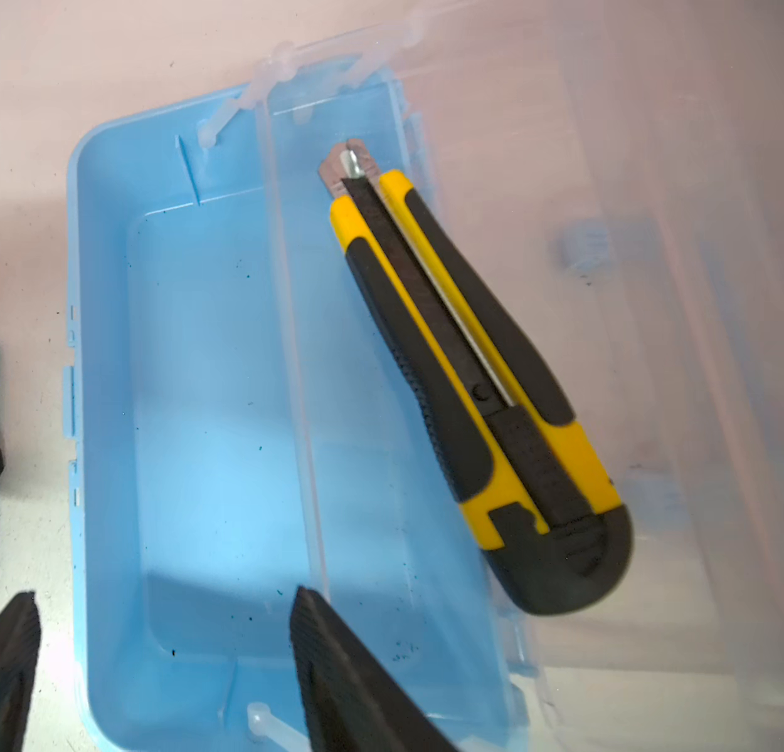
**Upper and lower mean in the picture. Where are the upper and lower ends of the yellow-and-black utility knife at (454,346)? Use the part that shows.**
(338,144) and (604,608)

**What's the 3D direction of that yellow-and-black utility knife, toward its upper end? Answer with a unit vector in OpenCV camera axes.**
x=-0.43, y=-0.89, z=0.13

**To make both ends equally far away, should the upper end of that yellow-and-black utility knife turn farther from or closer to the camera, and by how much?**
turn it 9 deg closer to the camera

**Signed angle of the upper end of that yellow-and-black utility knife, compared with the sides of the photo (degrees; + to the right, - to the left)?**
-30

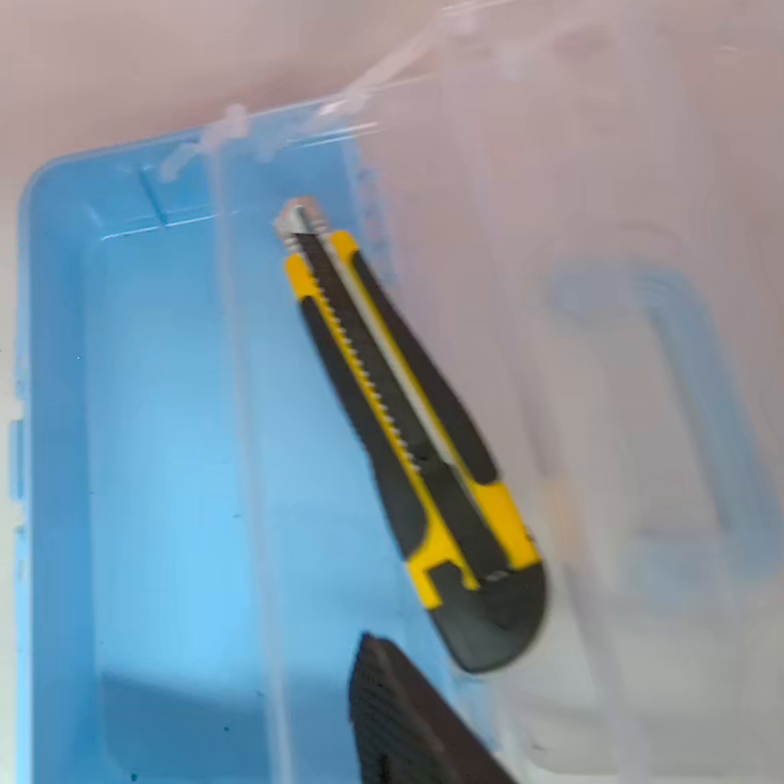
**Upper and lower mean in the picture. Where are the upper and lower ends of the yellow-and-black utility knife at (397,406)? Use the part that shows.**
(290,201) and (528,657)

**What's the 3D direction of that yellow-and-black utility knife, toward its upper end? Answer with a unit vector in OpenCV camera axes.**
x=-0.44, y=-0.87, z=0.22

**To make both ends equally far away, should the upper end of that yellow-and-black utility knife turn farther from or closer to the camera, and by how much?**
turn it 13 deg closer to the camera

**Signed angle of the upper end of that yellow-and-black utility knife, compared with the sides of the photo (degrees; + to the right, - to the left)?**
-27

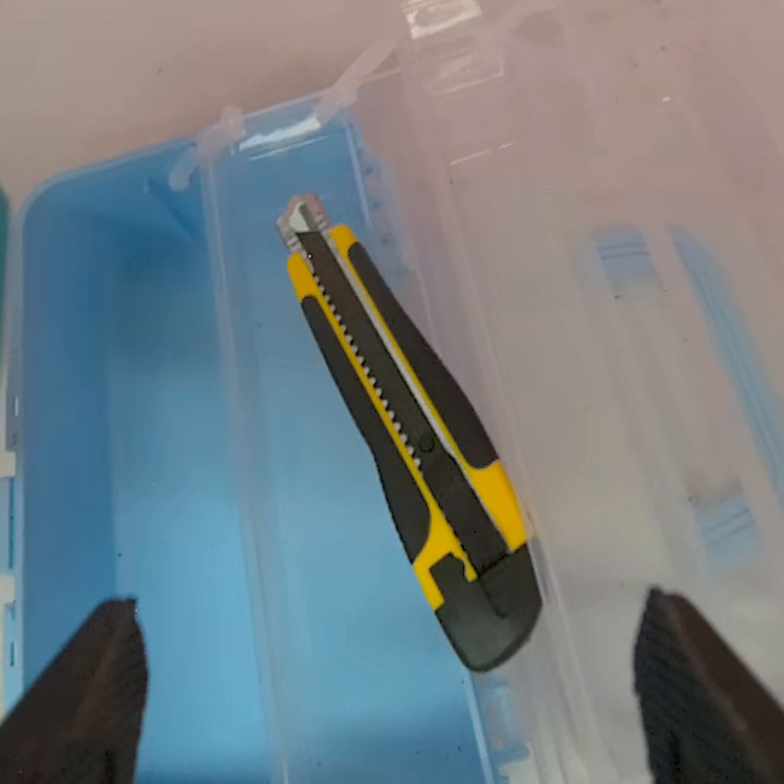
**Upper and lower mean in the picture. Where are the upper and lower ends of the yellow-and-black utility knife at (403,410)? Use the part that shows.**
(298,199) and (523,651)

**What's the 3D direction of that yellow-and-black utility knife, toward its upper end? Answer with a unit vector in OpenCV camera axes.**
x=-0.45, y=-0.83, z=0.34

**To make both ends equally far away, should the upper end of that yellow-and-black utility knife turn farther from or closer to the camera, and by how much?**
turn it 20 deg closer to the camera

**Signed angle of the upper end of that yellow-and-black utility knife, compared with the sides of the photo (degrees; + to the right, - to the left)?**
-26

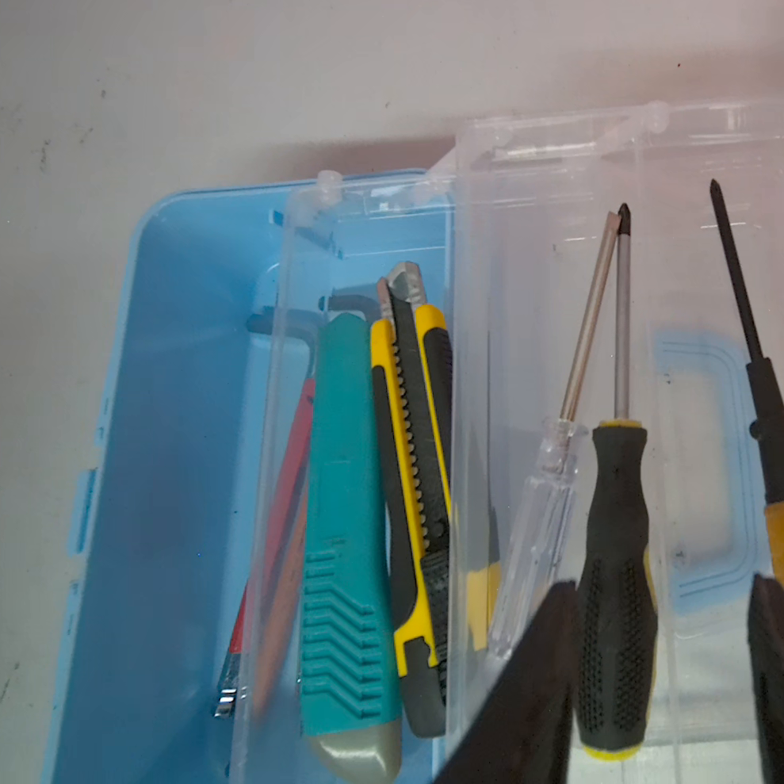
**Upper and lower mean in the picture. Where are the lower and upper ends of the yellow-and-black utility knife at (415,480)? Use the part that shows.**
(426,739) and (406,262)

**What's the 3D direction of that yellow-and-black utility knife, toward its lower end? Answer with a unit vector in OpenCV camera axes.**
x=0.06, y=0.97, z=-0.23

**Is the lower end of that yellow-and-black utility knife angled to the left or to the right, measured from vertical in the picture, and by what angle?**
2 deg to the right

